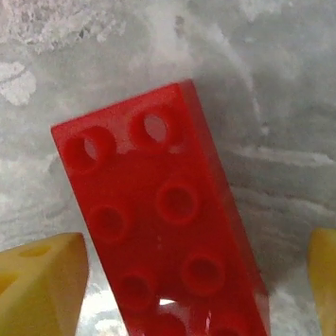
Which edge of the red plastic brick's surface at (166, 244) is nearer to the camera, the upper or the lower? upper
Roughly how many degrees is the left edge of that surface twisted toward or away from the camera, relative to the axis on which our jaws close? away by 8 degrees
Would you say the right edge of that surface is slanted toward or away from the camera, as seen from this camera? toward
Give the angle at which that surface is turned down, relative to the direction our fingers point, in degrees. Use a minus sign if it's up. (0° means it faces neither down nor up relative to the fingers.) -18
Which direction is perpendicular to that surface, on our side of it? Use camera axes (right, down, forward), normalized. x=-0.21, y=0.29, z=-0.94
